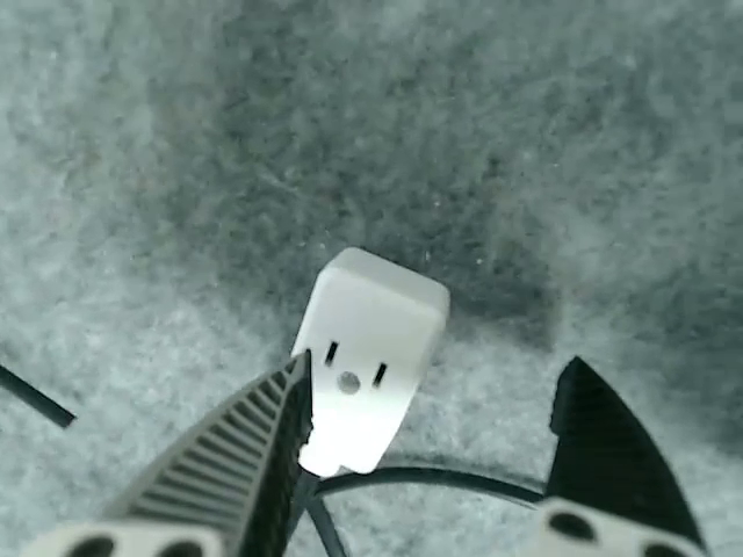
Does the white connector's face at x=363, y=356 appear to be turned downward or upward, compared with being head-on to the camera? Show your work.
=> Normal (right, down, forward): (-0.12, 0.33, -0.94)
Result: down
